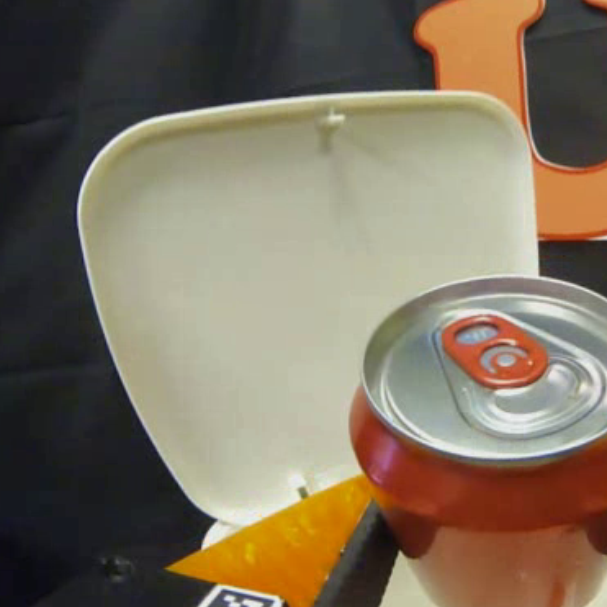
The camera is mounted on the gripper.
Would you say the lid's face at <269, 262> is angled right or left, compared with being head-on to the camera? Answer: Right
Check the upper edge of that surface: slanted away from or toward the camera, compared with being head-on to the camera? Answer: Toward
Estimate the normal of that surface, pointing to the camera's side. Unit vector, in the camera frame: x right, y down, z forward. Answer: [0.31, 0.27, -0.91]
